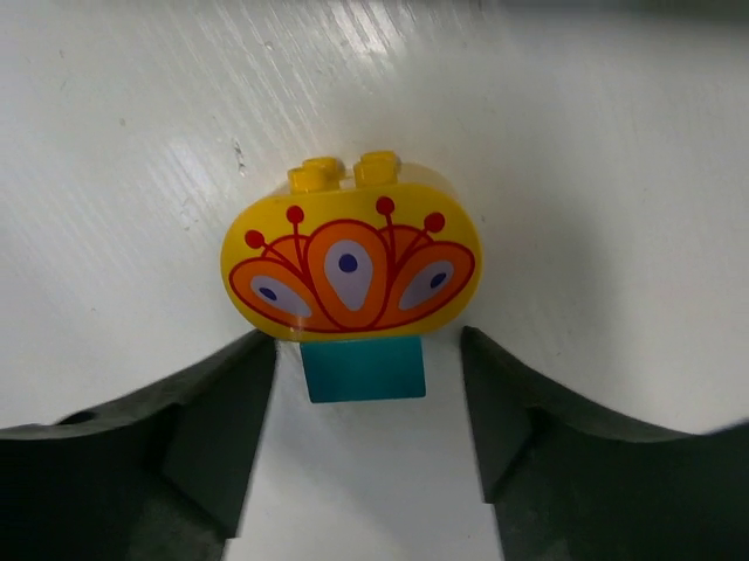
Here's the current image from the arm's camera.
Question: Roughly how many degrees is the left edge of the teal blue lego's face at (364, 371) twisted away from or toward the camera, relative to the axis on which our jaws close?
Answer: 3° away from the camera

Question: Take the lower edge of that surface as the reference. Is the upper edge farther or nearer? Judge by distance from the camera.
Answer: nearer

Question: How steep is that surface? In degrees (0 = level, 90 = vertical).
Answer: 2°

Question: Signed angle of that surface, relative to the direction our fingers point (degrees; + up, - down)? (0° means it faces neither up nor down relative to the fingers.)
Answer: 25

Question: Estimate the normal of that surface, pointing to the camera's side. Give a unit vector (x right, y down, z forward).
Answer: (-0.08, 0.42, -0.90)

